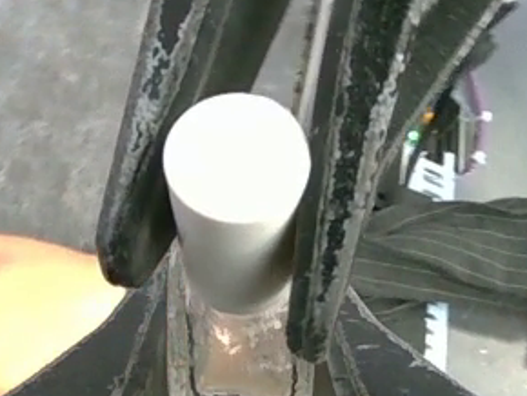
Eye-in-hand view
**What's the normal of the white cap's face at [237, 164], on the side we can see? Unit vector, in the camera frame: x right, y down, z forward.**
[-0.04, -0.16, -0.99]

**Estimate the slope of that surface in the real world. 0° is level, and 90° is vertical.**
33 degrees

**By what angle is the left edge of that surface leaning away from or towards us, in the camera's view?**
Away from us by 4 degrees

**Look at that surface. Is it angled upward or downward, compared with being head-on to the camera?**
Upward

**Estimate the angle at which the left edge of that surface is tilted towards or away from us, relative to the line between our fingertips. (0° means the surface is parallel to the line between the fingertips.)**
Away from us by 3 degrees

